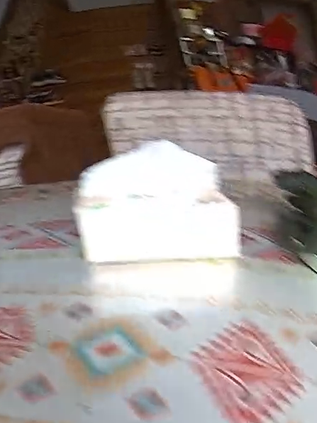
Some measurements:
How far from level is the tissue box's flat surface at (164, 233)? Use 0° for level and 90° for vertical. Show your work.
Normal (right, down, forward): (0.14, 0.27, -0.95)
Up: (-0.08, -0.94, -0.33)
Result: 87 deg
